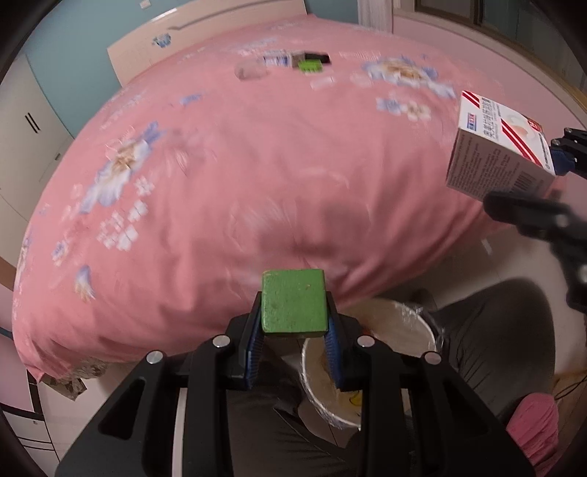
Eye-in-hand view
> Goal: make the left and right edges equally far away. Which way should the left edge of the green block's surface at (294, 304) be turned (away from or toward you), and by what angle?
Turn it 5 degrees toward me.
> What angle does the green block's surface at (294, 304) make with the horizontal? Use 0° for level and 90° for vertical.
4 degrees.
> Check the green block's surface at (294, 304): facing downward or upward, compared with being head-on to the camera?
Up.
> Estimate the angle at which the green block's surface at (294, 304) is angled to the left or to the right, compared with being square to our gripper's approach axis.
7 degrees left.
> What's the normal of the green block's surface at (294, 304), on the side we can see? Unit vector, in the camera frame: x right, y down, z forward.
[-0.08, -0.51, -0.86]
